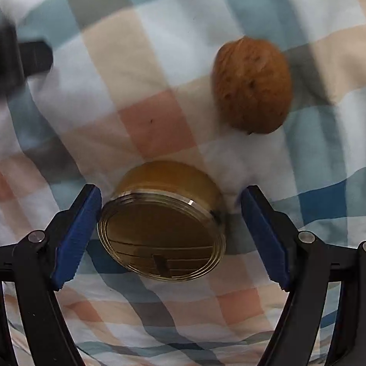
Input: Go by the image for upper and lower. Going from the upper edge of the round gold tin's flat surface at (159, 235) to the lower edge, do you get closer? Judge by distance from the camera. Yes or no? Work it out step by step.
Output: Normal (right, down, forward): x=-0.12, y=0.52, z=-0.85
Result: No.
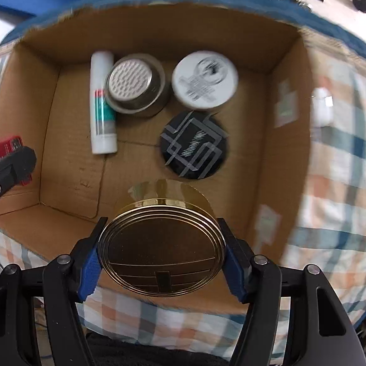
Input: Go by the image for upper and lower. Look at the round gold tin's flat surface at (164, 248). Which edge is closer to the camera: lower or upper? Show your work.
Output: Normal (right, down, forward): x=0.07, y=0.29, z=-0.95
Result: Upper.
